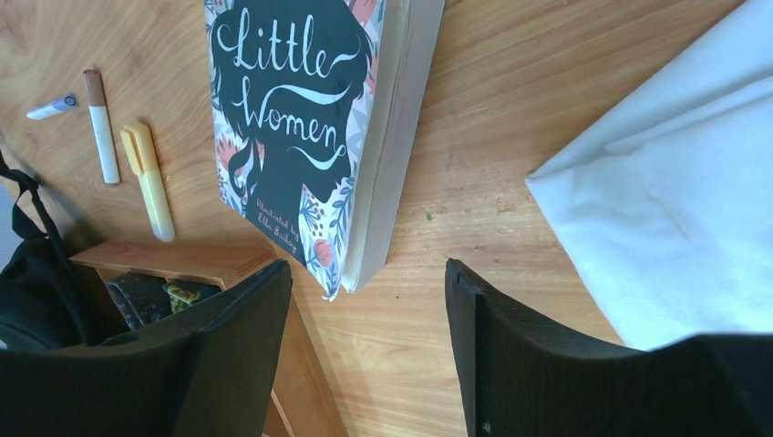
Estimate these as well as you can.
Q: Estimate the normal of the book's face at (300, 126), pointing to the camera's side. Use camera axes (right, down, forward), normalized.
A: [-0.65, 0.34, -0.68]
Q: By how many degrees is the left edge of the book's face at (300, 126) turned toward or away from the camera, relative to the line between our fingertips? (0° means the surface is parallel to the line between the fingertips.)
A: away by 41 degrees
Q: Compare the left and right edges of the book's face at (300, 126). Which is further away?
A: left
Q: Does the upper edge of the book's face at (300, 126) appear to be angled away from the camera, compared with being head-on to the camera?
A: nope
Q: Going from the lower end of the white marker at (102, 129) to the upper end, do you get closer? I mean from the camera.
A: yep
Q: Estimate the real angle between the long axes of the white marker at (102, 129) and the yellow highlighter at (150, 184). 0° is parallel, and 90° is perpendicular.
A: 12 degrees
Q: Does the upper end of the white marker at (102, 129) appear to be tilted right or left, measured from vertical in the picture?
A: left
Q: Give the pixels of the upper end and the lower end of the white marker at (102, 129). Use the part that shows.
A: (91, 70) and (112, 184)
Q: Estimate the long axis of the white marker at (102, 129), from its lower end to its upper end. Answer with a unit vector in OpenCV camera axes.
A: [0.27, -0.75, -0.60]
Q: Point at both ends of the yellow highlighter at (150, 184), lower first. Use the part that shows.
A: (168, 241) and (133, 123)
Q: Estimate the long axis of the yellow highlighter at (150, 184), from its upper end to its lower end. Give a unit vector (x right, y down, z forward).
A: [-0.08, 0.82, 0.56]
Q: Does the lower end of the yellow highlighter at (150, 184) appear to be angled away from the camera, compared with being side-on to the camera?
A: yep
